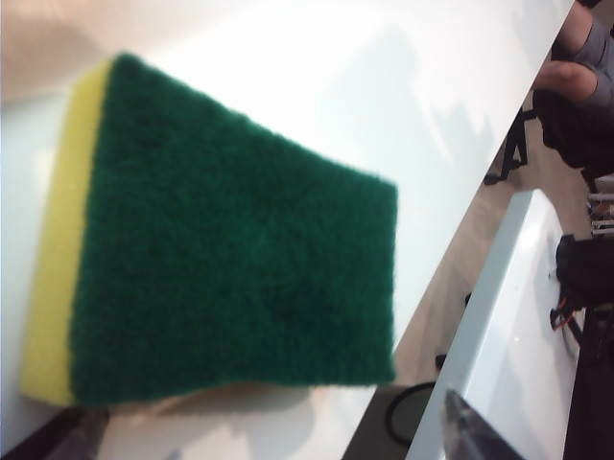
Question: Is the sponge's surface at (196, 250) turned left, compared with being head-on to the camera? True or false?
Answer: False.

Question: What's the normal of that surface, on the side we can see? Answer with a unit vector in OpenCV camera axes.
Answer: x=0.72, y=-0.08, z=-0.69

